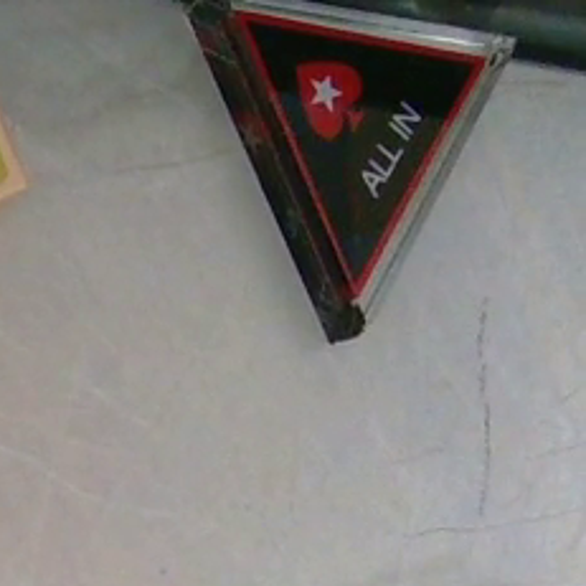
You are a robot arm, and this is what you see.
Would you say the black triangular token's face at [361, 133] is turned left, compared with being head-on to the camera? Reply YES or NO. NO
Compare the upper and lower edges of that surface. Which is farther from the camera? the upper edge
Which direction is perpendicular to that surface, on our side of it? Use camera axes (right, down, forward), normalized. (0.65, -0.21, -0.73)
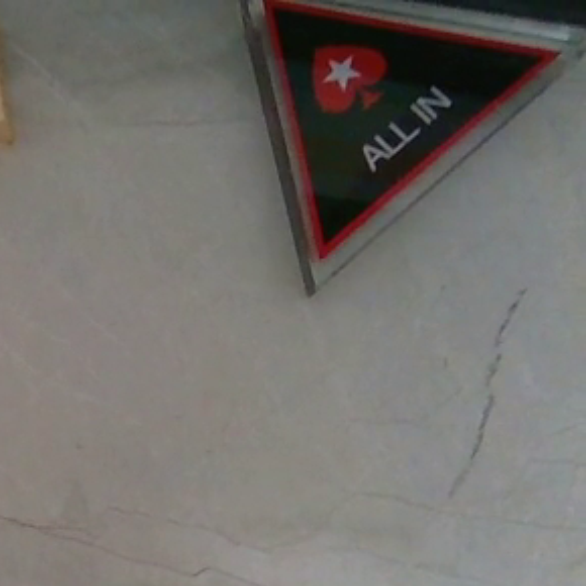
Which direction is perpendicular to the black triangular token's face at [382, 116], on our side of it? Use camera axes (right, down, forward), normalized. (0.16, -0.23, -0.96)
